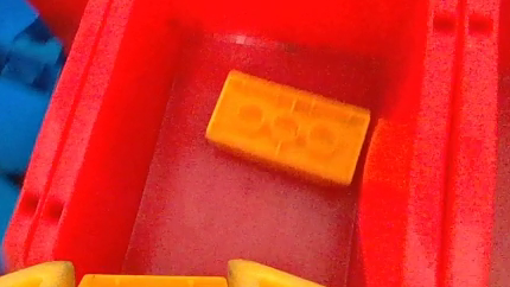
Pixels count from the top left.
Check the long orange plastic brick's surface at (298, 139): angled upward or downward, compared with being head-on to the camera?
Up.
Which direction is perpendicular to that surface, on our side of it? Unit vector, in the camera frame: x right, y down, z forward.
x=-0.01, y=-0.24, z=-0.97
